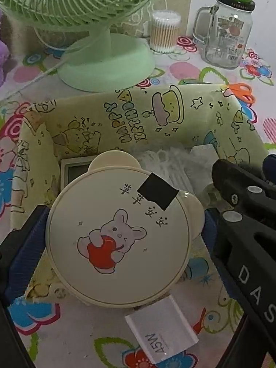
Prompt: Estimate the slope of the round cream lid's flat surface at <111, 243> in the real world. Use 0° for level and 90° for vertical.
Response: 10°

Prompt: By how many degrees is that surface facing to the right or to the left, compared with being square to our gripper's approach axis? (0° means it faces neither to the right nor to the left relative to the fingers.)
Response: right by 2°

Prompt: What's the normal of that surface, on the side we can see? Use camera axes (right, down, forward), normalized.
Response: (0.10, -0.29, -0.95)

